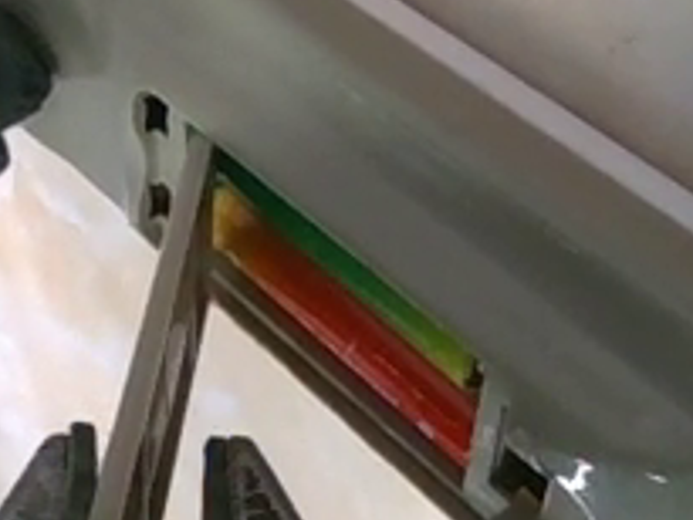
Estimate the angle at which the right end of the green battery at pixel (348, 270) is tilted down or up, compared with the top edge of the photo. Down by 40°
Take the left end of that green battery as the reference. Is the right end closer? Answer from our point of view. Yes
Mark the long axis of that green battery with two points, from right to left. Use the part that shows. (476, 377) and (221, 164)
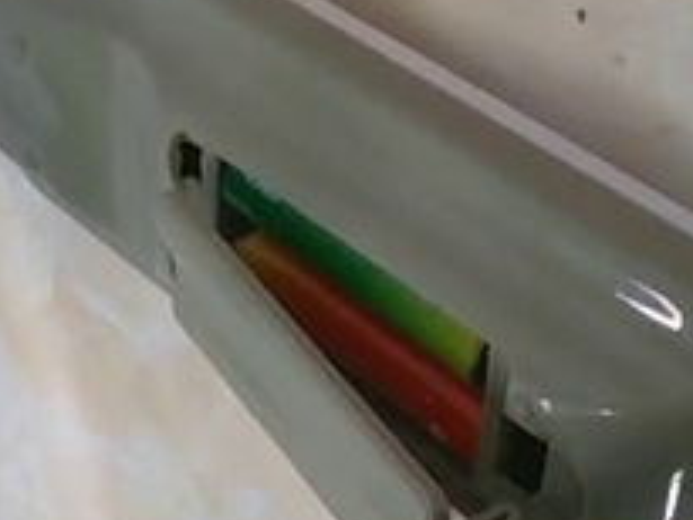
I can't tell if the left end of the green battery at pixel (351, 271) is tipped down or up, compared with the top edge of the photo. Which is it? Up
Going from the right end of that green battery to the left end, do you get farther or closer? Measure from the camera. Farther
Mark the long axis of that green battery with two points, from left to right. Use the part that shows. (216, 173) and (483, 366)
